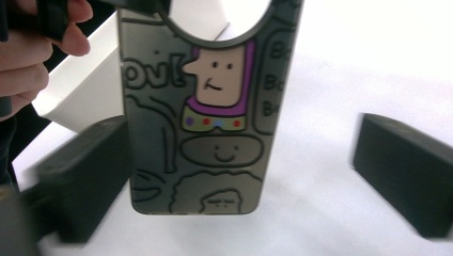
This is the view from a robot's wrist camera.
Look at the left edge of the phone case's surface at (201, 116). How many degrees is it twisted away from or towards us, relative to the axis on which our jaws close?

towards by 7°

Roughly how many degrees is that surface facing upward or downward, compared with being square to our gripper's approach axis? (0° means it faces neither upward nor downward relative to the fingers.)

down by 8°

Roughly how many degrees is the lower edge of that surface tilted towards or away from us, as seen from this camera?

away by 23°

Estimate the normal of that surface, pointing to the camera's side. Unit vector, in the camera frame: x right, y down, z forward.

x=0.13, y=0.43, z=-0.89

